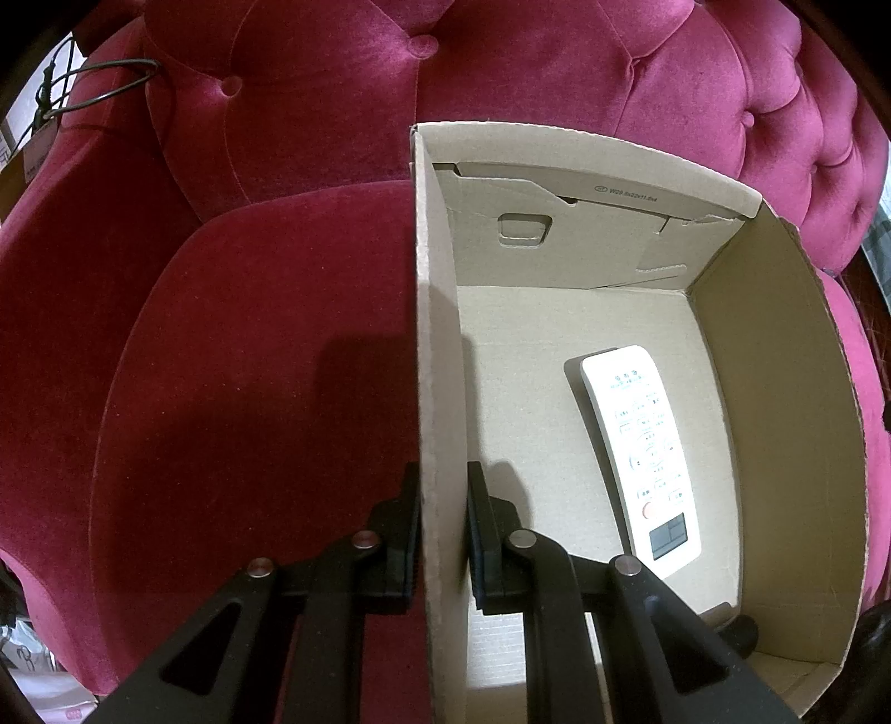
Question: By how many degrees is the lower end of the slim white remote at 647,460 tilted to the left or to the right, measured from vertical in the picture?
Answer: right by 15°

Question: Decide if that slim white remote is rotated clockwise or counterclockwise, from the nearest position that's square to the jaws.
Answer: CCW

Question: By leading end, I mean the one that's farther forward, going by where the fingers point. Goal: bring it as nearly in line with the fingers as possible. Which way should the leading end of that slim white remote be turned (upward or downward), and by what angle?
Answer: turn it down by 59°

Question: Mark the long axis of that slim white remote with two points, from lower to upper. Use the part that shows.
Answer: 670,577 and 610,347

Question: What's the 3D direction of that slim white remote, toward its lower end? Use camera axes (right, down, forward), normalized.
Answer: (0.26, 0.92, -0.30)

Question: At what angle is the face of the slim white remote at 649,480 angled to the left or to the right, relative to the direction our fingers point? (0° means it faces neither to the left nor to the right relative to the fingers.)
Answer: left by 2°

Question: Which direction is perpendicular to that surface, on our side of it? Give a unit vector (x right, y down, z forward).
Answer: (0.00, -0.31, -0.95)

